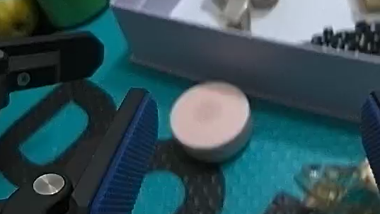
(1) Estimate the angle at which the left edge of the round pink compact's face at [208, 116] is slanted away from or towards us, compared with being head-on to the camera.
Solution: away by 17°
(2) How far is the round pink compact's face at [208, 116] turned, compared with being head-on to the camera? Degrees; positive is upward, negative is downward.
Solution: 35
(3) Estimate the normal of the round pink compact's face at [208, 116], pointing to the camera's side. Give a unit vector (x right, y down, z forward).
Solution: (-0.28, -0.57, -0.77)
